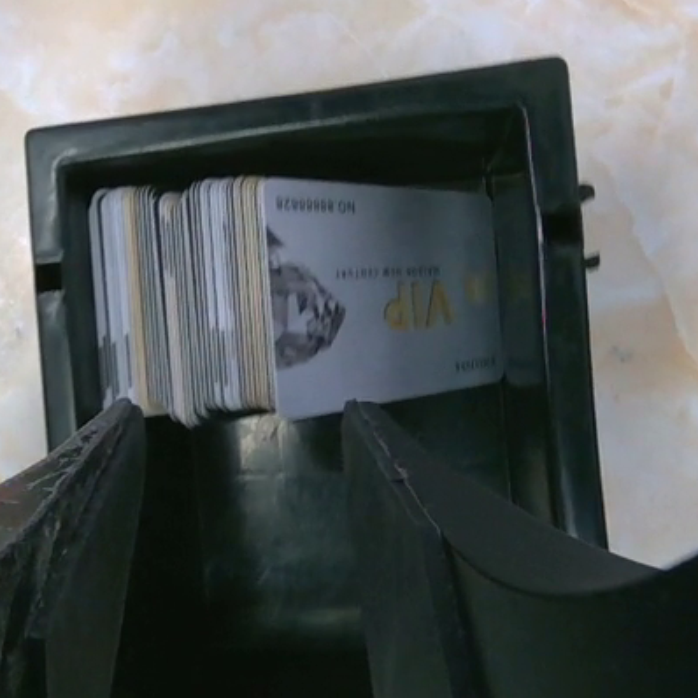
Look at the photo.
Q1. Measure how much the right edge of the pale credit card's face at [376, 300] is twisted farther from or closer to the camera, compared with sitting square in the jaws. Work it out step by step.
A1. Normal (right, down, forward): (0.68, -0.01, -0.73)
Line between the fingertips: (0.99, 0.00, 0.12)
Result: 36 degrees farther

